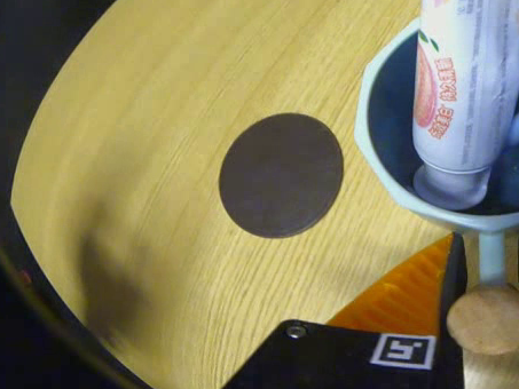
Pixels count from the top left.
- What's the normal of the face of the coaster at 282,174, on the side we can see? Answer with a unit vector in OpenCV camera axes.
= x=-0.56, y=-0.27, z=-0.78
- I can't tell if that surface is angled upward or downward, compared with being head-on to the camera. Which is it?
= Up.
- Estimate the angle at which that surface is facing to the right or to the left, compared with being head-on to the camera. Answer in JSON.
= {"direction": "left", "degrees": 32}
